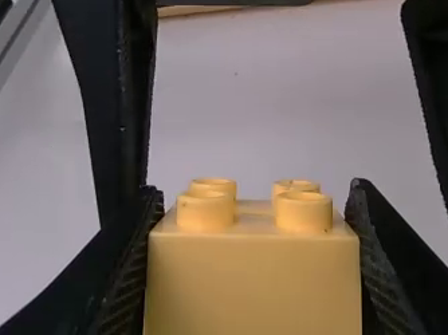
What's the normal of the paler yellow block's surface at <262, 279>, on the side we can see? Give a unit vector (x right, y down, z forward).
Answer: [-0.03, 0.14, -0.99]
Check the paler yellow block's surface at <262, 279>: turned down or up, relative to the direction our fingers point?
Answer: Up.
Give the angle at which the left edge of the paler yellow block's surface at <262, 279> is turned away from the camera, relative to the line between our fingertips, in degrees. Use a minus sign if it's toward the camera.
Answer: -1
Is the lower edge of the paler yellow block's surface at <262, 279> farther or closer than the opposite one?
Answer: Farther.
